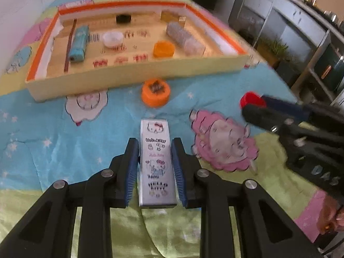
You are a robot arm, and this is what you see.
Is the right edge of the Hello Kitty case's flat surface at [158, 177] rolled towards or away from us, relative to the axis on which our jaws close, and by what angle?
Away from us by 2 degrees.
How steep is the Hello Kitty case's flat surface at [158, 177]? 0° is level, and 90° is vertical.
4 degrees.
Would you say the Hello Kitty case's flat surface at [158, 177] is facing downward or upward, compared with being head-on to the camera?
Upward.
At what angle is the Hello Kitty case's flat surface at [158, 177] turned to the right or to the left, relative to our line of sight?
To the right by 4 degrees.
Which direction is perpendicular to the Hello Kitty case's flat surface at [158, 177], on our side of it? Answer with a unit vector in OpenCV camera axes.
[0.13, -0.49, -0.86]
